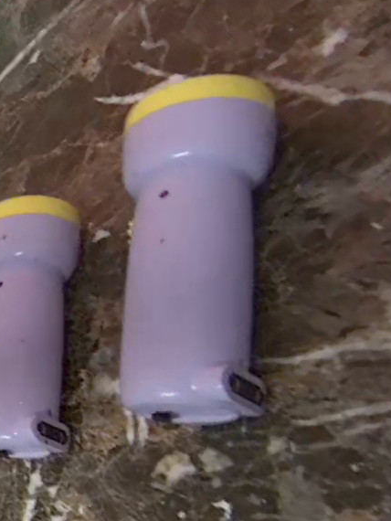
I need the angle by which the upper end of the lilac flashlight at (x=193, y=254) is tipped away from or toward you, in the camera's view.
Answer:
24 deg away from me
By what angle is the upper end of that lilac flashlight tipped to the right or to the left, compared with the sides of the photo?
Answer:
5 deg to the right
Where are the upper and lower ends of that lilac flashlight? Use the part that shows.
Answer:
(x=207, y=75) and (x=179, y=422)
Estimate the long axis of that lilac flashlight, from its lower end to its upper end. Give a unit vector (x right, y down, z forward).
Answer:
x=0.03, y=-0.92, z=0.38
